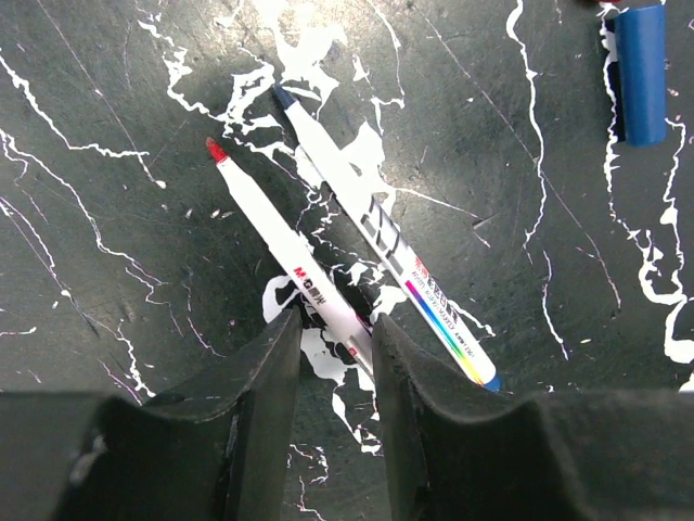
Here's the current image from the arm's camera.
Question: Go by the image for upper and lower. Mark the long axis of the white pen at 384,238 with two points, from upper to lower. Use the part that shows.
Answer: 274,87 and 496,391

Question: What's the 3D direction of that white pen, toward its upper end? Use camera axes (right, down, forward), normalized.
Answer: [-0.58, -0.74, -0.34]

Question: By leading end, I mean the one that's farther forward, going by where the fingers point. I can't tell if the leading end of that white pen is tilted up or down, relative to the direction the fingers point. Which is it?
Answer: Up

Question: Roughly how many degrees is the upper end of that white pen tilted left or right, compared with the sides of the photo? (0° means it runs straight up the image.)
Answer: Left by 36 degrees

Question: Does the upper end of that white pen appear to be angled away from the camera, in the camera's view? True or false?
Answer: False

